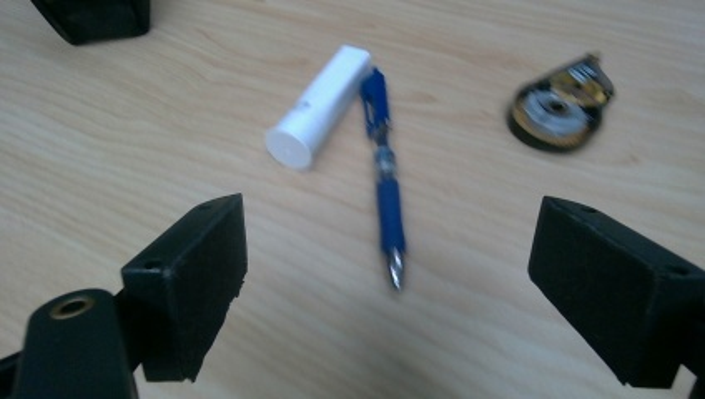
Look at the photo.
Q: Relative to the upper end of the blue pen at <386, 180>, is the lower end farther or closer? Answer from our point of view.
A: Closer
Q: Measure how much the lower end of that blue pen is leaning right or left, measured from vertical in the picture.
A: 7 degrees right
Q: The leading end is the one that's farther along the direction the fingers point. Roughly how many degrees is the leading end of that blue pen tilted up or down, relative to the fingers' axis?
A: 37 degrees up
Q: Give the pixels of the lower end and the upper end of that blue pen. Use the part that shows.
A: <400, 290> and <371, 69>
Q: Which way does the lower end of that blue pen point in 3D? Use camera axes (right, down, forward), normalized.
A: x=0.05, y=0.82, z=-0.57
